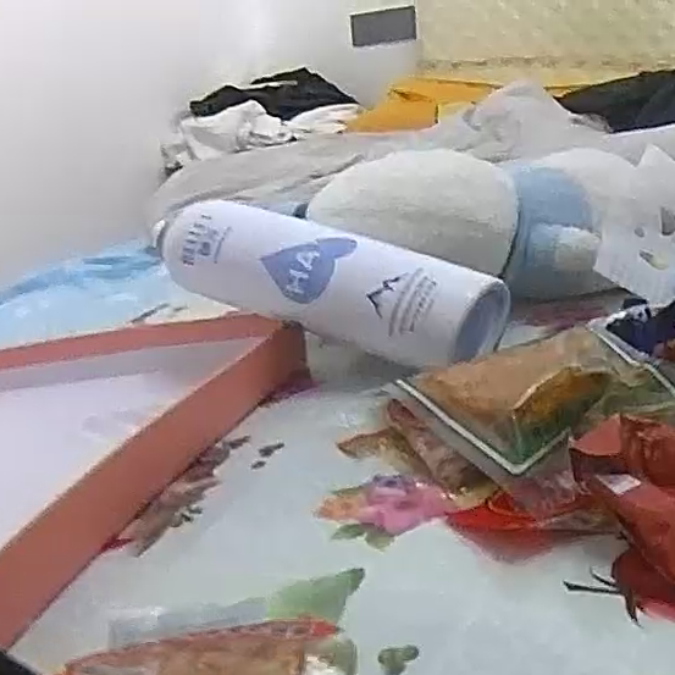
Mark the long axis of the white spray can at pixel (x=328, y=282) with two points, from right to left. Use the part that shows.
(x=497, y=344) and (x=158, y=230)
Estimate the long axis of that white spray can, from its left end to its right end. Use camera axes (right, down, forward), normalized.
x=0.78, y=0.32, z=-0.53
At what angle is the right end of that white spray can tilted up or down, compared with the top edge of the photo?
19 degrees down
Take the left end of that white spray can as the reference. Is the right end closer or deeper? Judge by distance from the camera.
Closer
